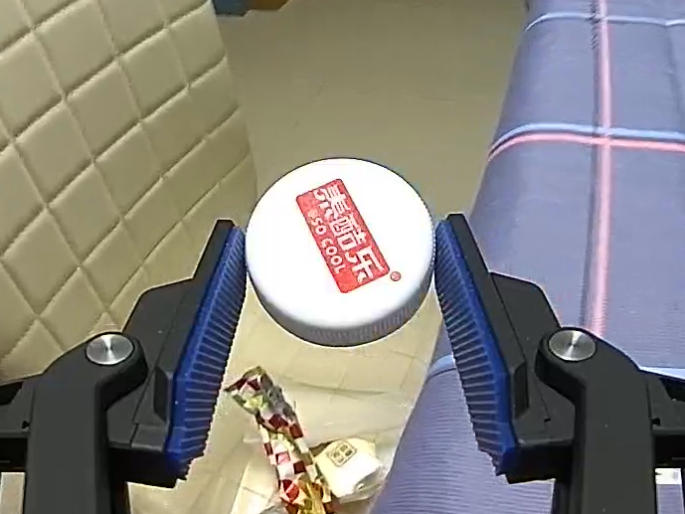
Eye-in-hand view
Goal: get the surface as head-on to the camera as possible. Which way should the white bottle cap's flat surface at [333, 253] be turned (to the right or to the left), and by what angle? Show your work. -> Normal (right, down, forward): [-0.10, -0.35, -0.93]
Result: Turn it right by 7°.
